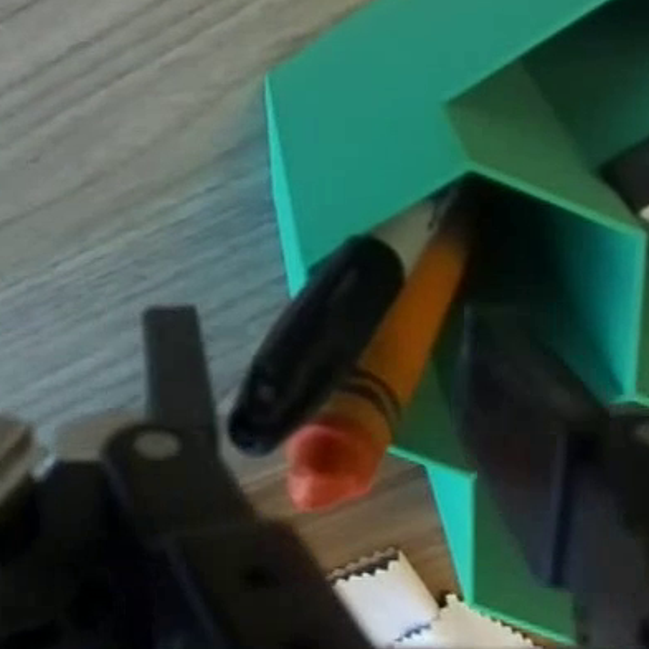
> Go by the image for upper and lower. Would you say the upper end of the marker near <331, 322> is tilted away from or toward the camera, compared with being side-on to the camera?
away from the camera
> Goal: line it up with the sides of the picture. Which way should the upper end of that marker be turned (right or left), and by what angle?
turn it left by 38°
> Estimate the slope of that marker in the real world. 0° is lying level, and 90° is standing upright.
58°
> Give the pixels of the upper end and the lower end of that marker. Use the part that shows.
<428, 196> and <235, 445>
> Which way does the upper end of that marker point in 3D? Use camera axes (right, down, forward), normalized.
(0.45, -0.58, 0.68)
